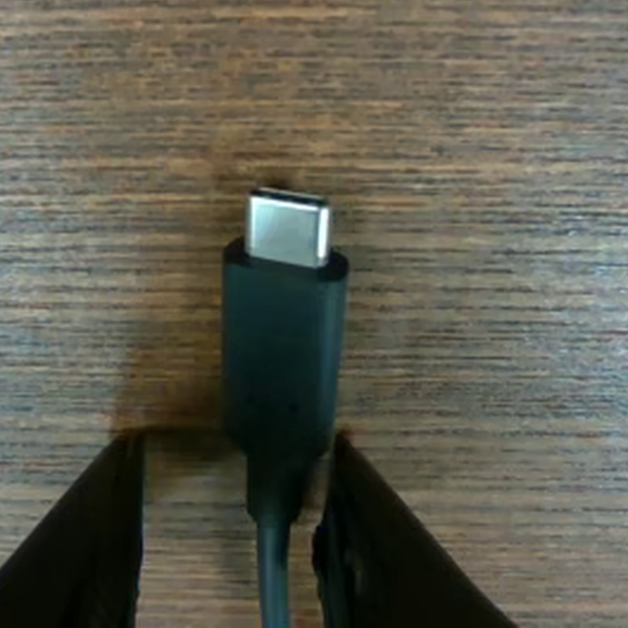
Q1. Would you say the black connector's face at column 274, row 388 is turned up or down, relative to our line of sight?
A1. down

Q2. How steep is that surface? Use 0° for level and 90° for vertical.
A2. 9 degrees

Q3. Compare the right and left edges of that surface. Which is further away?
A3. left

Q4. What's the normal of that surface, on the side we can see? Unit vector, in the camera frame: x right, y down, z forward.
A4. (-0.08, 0.58, -0.81)

